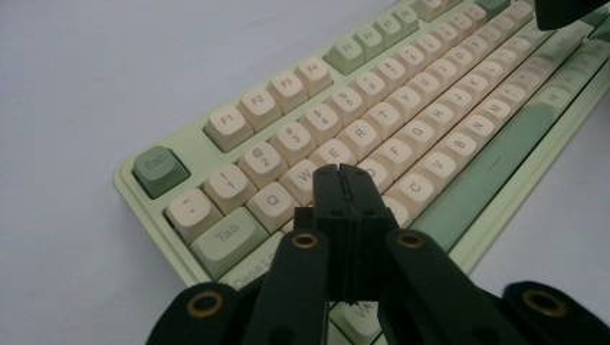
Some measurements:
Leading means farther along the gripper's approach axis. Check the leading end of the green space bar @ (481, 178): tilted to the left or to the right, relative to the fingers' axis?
Right.

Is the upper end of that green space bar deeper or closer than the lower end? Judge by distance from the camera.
Deeper.

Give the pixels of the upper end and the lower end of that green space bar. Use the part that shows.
(544, 104) and (427, 242)

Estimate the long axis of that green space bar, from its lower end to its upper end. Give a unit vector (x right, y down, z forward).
(0.72, -0.57, 0.39)

